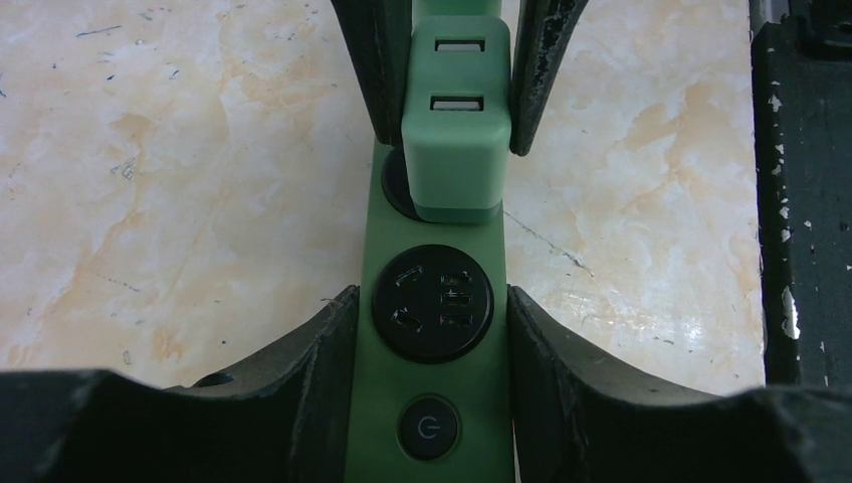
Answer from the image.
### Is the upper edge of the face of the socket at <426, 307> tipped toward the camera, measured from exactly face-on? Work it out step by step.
Normal (right, down, forward): x=-0.05, y=-0.42, z=-0.90
Result: Nope.

